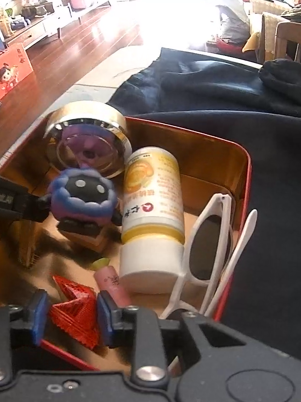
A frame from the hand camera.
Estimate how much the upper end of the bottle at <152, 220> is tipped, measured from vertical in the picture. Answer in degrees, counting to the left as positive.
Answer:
0
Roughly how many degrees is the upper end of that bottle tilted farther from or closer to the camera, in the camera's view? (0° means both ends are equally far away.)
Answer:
Farther by 33 deg.
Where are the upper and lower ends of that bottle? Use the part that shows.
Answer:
<150, 146> and <149, 293>
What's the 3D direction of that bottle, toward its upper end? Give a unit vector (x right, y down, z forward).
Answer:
x=0.00, y=-0.82, z=0.57
